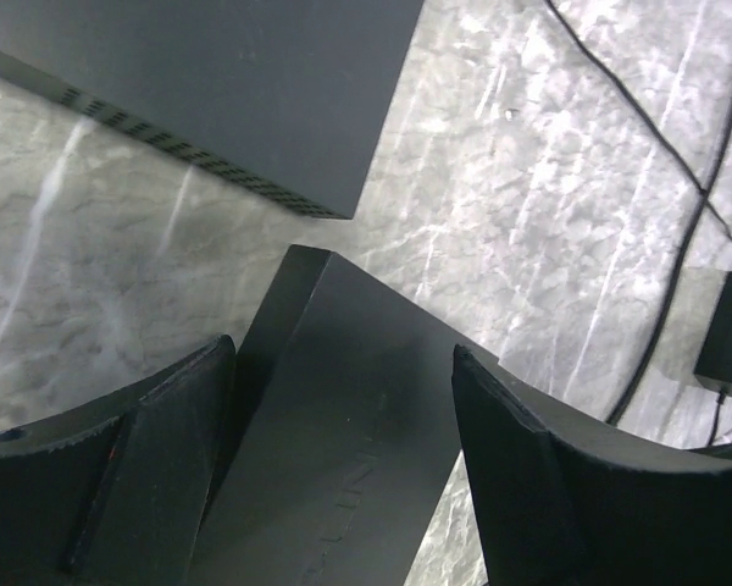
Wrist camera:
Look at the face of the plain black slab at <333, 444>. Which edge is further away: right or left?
The right edge
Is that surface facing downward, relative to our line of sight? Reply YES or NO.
YES
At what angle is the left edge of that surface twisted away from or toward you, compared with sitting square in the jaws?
Toward me by 38 degrees
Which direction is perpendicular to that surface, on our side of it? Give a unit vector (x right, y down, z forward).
(0.62, 0.18, -0.77)
